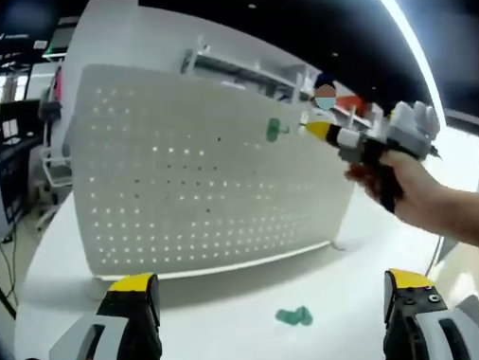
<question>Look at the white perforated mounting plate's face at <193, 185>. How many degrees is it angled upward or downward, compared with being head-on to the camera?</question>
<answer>20° downward</answer>
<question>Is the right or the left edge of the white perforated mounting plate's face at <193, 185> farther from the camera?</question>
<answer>the right edge</answer>
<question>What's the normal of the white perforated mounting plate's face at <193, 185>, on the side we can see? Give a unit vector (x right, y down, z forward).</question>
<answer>[0.44, 0.31, -0.84]</answer>
